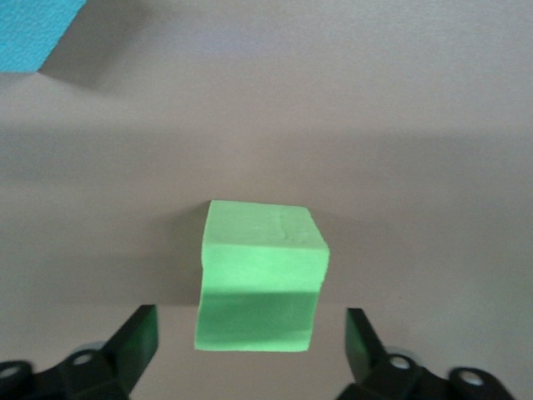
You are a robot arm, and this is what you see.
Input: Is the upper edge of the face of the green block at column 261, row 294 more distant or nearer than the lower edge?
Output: Nearer
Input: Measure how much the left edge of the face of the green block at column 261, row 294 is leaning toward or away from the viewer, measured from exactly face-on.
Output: 7 deg toward
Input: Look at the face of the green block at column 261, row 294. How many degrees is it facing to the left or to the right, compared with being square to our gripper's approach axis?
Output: 8 deg right
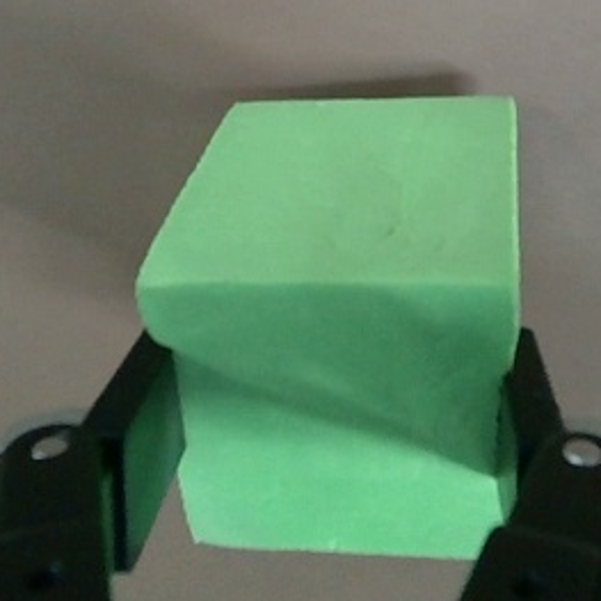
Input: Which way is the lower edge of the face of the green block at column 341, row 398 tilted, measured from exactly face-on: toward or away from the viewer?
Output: Away
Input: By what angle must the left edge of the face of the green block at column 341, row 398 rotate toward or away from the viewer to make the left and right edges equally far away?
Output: Turn it 9 deg toward the viewer
